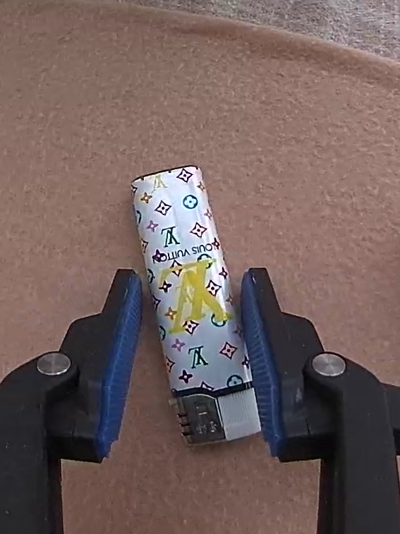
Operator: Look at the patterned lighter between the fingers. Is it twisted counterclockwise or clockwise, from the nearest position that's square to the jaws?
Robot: counterclockwise
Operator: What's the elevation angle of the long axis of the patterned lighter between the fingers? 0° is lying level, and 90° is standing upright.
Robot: 2 degrees
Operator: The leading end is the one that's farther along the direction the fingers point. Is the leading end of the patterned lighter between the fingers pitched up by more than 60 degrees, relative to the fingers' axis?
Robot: no
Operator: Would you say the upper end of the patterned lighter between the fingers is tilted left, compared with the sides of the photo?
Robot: yes
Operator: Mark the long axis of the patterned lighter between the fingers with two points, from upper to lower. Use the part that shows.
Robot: (166, 170) and (223, 441)
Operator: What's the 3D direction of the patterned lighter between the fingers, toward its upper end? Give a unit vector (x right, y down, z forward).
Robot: (-0.21, -0.96, 0.19)
